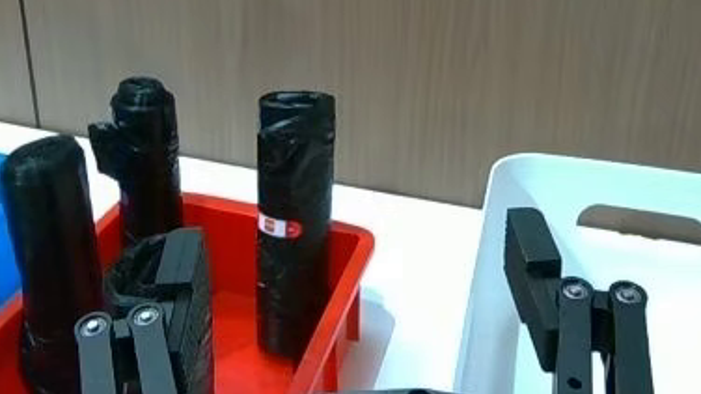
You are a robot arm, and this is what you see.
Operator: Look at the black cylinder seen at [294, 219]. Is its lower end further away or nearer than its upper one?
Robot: Further away.
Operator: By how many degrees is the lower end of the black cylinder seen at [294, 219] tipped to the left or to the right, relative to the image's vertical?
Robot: 2 degrees to the left.
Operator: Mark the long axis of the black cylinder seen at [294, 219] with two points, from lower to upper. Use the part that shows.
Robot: [287, 359] and [299, 91]
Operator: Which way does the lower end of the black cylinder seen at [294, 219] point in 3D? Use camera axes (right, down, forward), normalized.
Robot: [-0.06, 0.91, 0.42]
